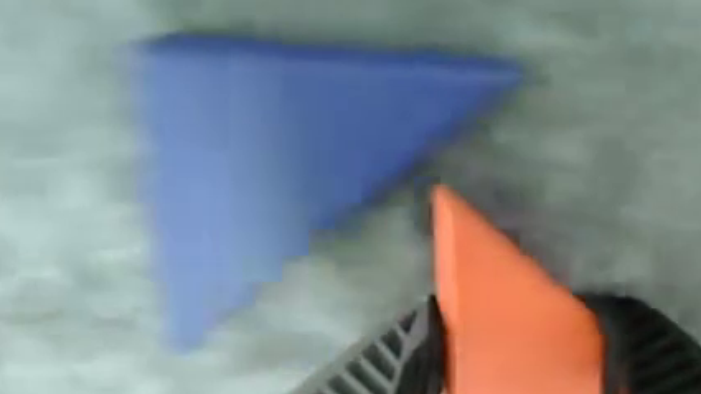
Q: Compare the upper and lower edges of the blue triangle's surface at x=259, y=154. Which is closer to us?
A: The upper edge.
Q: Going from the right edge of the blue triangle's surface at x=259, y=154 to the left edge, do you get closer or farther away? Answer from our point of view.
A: Farther away.
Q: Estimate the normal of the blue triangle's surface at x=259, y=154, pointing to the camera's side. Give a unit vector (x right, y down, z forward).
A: x=-0.11, y=0.42, z=-0.90
